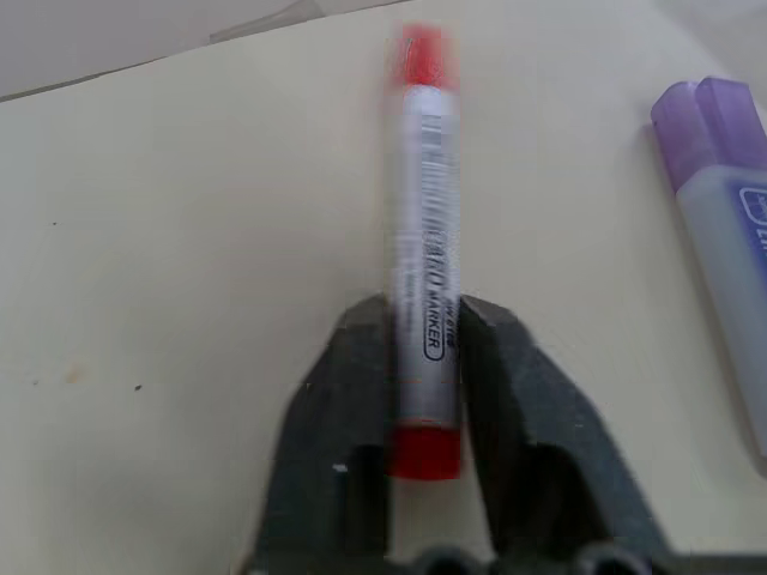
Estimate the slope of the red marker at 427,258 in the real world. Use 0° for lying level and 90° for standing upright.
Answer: 2 deg
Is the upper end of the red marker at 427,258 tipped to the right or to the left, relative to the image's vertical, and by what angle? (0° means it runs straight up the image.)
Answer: 0 deg
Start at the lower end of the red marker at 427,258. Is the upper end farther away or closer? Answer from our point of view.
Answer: farther away
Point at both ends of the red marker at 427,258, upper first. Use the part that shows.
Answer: 428,24 and 426,479
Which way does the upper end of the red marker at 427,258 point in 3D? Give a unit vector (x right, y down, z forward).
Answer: (0.05, -0.89, 0.45)
